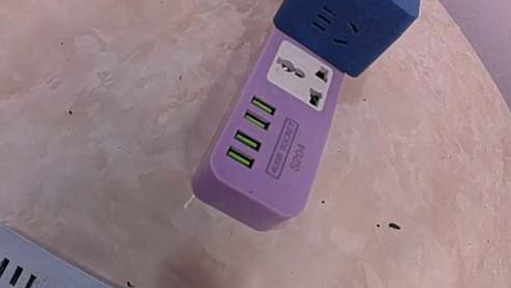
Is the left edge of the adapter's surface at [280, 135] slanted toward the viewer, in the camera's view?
yes

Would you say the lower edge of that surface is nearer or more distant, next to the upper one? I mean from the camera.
nearer

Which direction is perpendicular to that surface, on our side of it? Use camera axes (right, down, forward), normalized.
x=0.37, y=-0.40, z=-0.84

